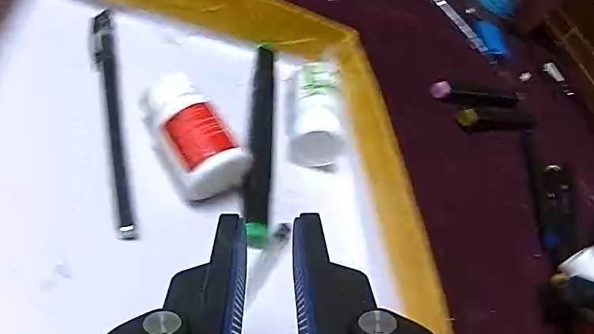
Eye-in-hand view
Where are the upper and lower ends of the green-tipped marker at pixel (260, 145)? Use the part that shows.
(265, 46) and (255, 245)

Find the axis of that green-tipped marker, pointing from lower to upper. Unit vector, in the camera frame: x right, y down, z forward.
(-0.01, -0.79, 0.62)

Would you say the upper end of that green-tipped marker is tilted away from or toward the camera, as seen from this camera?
away

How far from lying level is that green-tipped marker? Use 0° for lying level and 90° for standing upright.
2°

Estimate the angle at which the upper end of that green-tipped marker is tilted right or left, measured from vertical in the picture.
right by 3°

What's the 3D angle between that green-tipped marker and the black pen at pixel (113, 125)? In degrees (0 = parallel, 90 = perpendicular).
20°

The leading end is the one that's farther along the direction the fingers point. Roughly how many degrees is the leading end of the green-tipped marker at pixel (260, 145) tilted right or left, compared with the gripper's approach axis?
right by 2°

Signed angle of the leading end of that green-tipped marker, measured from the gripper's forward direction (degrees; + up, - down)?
29

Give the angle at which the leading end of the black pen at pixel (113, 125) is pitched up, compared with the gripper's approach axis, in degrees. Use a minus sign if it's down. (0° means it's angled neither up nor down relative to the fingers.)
37

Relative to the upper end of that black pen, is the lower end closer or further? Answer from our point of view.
closer

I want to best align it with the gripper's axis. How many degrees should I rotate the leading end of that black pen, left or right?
turn it right by 20°

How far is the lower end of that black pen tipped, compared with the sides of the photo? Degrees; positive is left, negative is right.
-7

